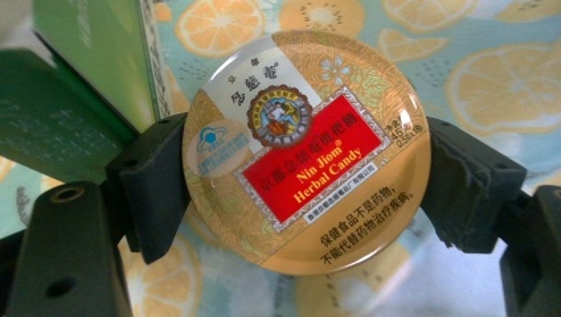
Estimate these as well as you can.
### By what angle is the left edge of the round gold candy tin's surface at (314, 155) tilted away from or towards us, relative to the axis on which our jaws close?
away from us by 2°

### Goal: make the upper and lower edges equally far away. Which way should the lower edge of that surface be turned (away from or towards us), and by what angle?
turn it away from us by 5°

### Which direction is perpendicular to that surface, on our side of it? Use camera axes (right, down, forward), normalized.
[-0.03, -0.08, -1.00]

